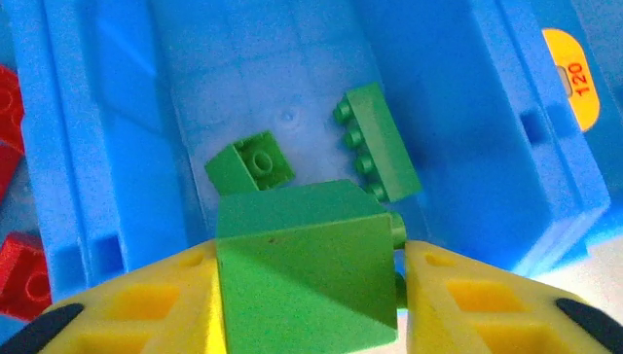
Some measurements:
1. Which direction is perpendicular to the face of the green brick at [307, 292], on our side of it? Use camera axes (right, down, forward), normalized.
[0.14, 0.20, -0.97]
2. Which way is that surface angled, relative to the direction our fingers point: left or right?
Right.
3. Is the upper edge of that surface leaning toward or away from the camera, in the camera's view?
Toward.
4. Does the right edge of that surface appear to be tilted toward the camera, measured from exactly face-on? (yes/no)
No.
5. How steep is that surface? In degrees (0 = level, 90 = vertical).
14 degrees.
